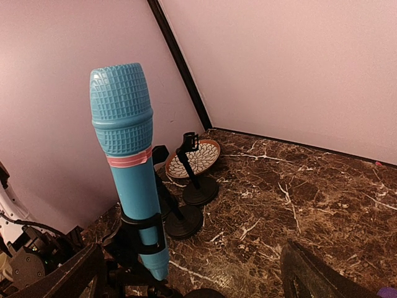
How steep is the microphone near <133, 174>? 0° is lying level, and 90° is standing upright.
70 deg

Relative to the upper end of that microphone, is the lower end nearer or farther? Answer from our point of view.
Farther

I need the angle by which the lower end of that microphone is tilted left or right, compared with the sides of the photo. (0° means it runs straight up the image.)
Right by 12 deg

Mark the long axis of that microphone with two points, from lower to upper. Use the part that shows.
<162, 279> and <115, 65>

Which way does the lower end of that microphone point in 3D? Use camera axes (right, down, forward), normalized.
x=0.04, y=0.90, z=0.44

